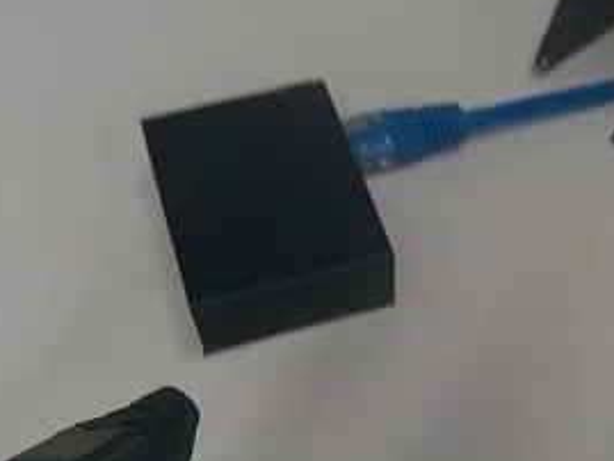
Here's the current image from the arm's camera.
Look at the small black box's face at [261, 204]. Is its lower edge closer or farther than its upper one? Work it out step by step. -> Normal (right, down, forward): x=-0.09, y=-0.58, z=-0.81
Result: Closer.
